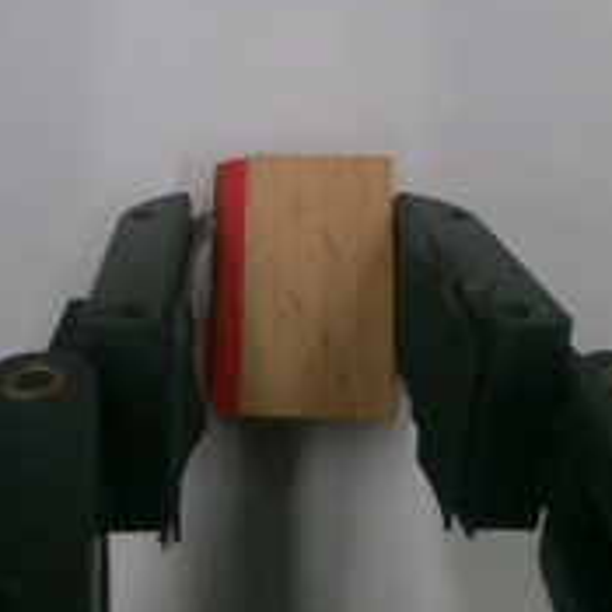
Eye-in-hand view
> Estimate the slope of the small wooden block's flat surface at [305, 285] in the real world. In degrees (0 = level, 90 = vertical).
3°
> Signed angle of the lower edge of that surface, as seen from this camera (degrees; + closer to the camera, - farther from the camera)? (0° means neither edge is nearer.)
7
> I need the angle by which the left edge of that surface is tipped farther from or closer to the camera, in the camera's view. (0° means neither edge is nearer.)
closer to the camera by 5°
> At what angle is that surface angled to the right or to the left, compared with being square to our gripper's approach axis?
to the left by 2°
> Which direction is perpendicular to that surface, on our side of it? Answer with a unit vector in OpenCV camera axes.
x=0.08, y=-0.09, z=-0.99
